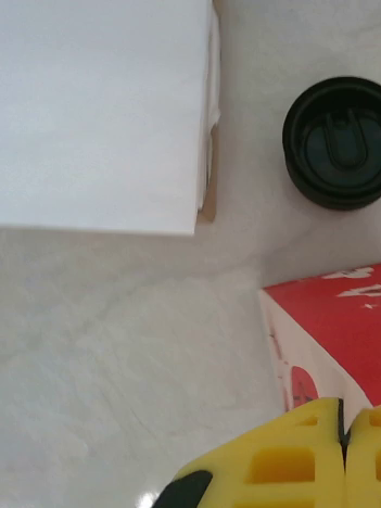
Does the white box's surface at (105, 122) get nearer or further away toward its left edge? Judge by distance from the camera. Further away
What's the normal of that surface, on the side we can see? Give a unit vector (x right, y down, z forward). x=-0.20, y=-0.04, z=-0.98
